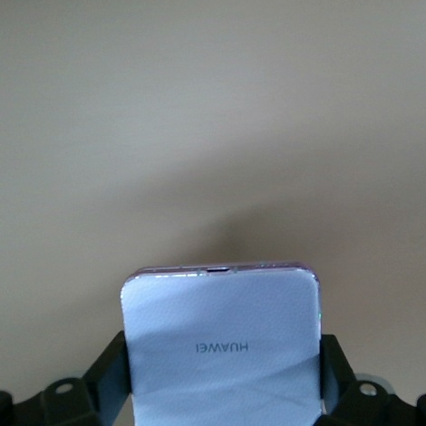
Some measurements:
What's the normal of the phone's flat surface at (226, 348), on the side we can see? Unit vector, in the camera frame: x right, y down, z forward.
[-0.10, 0.06, -0.99]
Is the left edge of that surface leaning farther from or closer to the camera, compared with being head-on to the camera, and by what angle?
Farther from the camera by 4°.
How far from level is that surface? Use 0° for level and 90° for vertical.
10°.
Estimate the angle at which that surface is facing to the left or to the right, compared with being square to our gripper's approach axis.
0°.
